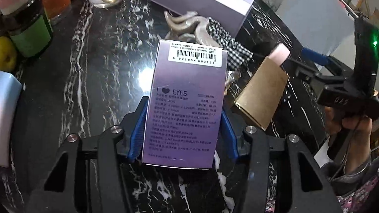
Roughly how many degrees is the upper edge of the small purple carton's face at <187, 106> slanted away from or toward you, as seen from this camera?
toward by 5°
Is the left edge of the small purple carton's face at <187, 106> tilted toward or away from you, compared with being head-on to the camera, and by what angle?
toward by 6°
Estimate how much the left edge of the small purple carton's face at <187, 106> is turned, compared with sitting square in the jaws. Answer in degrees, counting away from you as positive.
-3
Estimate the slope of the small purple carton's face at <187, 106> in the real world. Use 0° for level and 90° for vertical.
27°
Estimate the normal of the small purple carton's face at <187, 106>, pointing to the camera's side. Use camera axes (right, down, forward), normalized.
(0.12, 0.08, -0.99)
